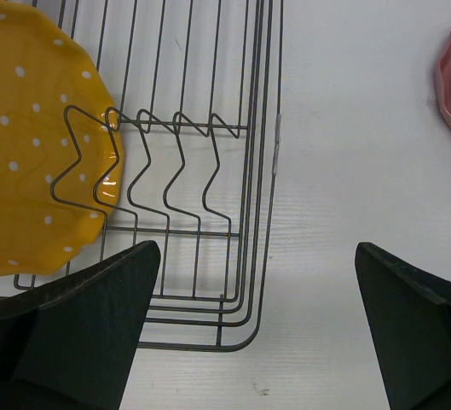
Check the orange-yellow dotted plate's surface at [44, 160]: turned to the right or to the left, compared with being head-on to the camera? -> to the right
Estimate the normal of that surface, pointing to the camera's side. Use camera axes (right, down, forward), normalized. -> [0.94, 0.00, -0.35]
